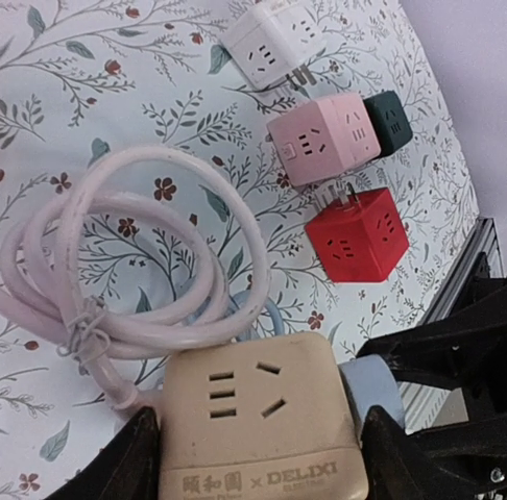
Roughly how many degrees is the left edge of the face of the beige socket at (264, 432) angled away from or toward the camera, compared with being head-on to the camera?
6 degrees away from the camera
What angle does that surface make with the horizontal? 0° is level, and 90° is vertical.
62 degrees
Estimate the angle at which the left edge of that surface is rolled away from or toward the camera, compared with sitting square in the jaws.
7 degrees away from the camera
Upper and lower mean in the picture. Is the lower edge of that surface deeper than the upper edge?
no
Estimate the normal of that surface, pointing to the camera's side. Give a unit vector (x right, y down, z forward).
(-0.12, -0.78, -0.61)
